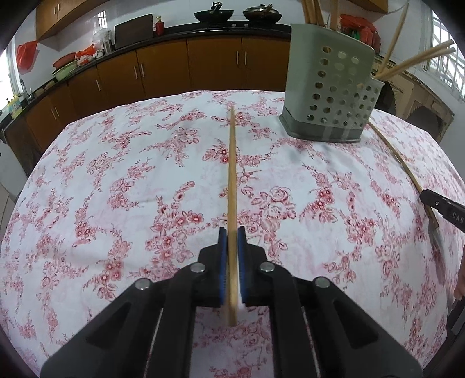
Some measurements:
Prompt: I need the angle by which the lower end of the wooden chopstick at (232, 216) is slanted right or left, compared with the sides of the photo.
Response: 0°

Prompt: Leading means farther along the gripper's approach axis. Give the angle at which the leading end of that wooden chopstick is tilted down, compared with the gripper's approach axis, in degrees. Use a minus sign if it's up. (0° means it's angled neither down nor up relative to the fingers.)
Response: -33

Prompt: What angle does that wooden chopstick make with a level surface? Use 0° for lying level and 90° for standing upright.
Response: 4°

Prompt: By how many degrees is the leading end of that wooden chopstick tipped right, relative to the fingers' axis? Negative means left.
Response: 0

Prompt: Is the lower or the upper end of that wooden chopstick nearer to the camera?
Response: lower

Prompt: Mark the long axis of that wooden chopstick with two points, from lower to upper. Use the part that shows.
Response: (232, 326) and (232, 106)

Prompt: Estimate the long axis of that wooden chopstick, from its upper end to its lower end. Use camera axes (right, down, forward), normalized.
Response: x=0.00, y=0.74, z=-0.67

